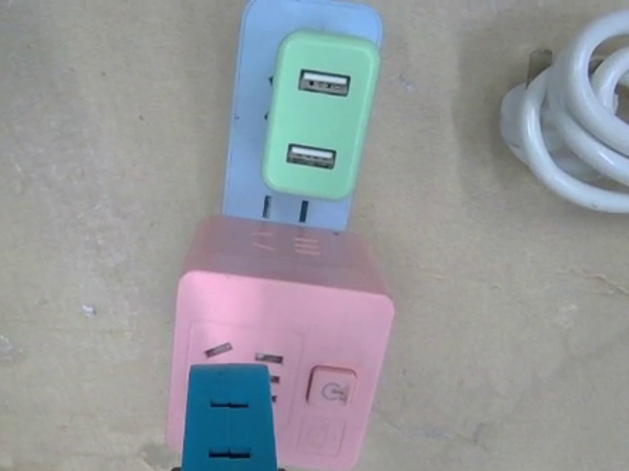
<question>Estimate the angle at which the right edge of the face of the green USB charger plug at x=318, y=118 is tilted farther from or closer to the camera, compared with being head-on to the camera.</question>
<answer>closer by 1 degree</answer>
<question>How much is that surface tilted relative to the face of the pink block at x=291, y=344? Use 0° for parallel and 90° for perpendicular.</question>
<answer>5 degrees</answer>
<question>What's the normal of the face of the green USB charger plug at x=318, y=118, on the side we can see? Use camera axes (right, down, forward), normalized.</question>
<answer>[-0.02, 0.26, -0.96]</answer>
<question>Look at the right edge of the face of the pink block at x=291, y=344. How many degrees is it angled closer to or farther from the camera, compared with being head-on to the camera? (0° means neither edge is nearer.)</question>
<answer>farther by 2 degrees</answer>
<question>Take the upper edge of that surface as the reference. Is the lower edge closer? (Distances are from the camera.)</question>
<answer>no</answer>
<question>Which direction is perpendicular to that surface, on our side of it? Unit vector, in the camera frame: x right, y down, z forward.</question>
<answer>[0.07, 0.26, -0.96]</answer>
